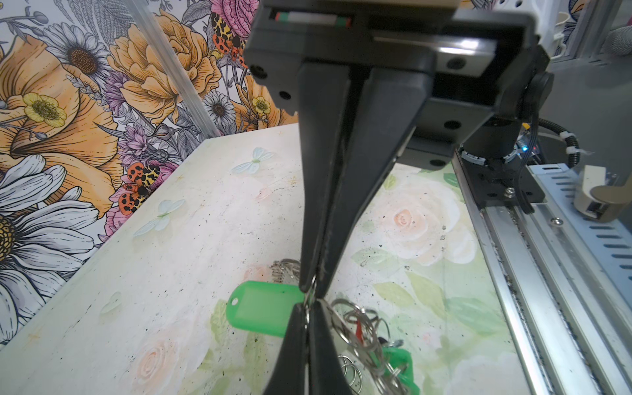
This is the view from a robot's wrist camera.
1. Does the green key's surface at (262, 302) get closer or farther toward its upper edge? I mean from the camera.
Farther.
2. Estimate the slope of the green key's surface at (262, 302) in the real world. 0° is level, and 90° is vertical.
8 degrees.
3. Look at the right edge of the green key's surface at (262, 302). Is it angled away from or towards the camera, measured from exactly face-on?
Towards the camera.
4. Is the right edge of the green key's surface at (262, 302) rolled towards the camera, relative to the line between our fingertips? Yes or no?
Yes.
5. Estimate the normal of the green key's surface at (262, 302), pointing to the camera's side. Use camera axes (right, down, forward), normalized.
(-0.25, -0.61, -0.75)
